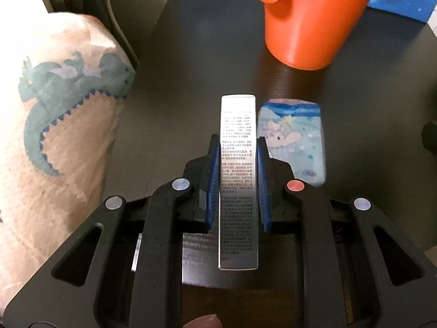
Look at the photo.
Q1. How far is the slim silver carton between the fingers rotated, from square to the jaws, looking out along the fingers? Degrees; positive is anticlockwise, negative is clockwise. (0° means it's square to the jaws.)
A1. -1

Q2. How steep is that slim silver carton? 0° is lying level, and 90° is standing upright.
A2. 9°

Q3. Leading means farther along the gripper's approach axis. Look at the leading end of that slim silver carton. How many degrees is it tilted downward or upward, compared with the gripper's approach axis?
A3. Up by 52°

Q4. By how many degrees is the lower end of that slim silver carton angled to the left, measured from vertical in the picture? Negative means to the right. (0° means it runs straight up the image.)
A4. 1

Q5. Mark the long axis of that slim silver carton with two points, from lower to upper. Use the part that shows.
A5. (237,270) and (240,94)

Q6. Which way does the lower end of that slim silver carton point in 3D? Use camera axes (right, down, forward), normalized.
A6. x=-0.04, y=1.00, z=-0.08

